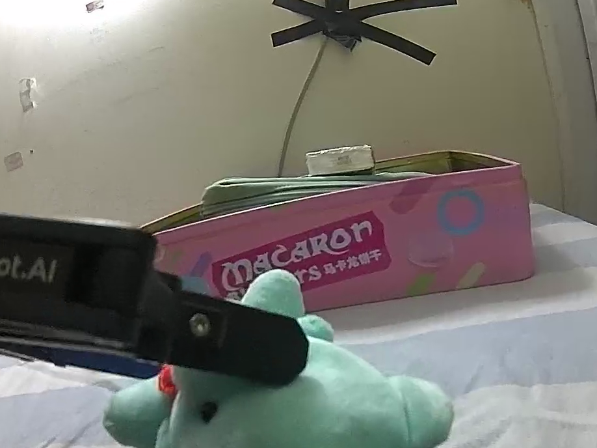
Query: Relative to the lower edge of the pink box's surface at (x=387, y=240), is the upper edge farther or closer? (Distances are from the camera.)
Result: Closer.
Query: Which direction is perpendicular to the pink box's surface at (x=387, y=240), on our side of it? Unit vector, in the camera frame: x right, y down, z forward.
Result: [-0.05, 0.21, -0.98]
